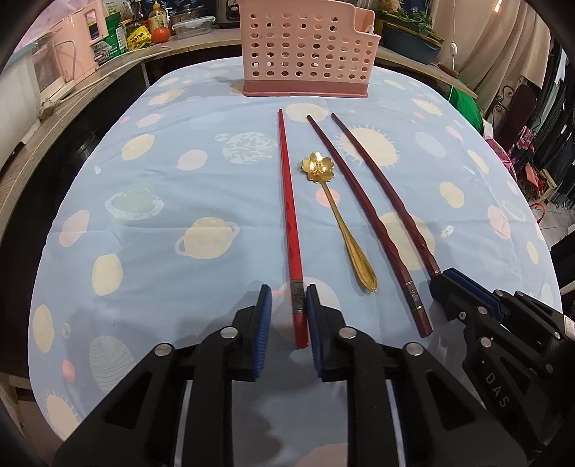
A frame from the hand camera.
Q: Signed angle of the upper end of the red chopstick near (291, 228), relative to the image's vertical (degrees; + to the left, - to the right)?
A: 5
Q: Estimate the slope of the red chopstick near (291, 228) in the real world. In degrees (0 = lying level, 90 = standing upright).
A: 0 deg
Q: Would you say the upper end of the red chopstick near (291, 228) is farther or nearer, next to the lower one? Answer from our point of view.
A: Farther
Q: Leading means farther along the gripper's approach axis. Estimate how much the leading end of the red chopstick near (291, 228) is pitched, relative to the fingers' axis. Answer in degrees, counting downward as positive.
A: -44
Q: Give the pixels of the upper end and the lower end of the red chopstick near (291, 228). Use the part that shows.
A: (280, 109) and (302, 348)
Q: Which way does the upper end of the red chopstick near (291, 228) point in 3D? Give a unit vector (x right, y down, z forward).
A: (-0.07, -0.86, 0.50)
